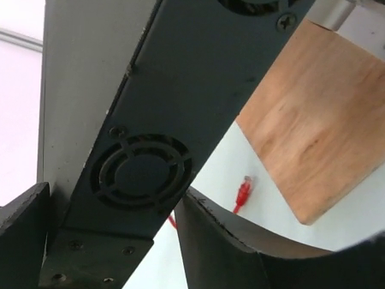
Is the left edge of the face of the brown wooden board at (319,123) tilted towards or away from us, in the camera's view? Away from us
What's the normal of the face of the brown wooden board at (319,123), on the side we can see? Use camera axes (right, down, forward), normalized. x=-0.82, y=-0.23, z=-0.52
